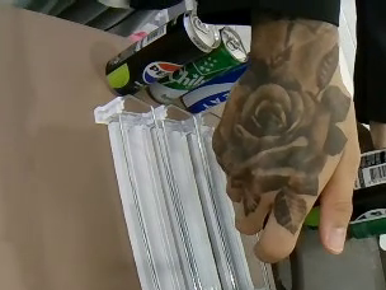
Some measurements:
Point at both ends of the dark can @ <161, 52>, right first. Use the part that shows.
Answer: <215, 22> and <109, 85>
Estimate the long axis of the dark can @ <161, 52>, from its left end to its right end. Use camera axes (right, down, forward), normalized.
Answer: (0.78, -0.35, -0.52)
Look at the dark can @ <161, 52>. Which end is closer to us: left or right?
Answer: The right end
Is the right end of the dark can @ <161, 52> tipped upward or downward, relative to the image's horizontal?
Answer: Upward
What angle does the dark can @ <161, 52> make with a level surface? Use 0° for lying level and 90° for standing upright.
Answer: 87 degrees
